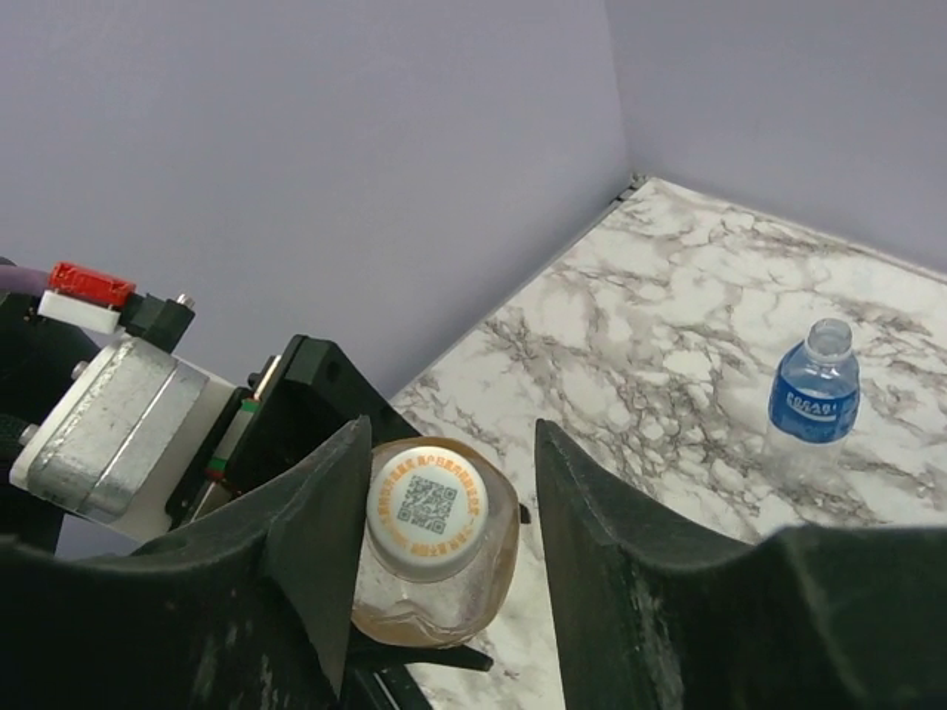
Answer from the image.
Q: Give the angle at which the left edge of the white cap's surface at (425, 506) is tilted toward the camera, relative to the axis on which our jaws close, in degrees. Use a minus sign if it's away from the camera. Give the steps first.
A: Normal (right, down, forward): [0.03, -0.33, -0.94]
Line between the fingertips: [1.00, -0.02, -0.02]
Result: 3
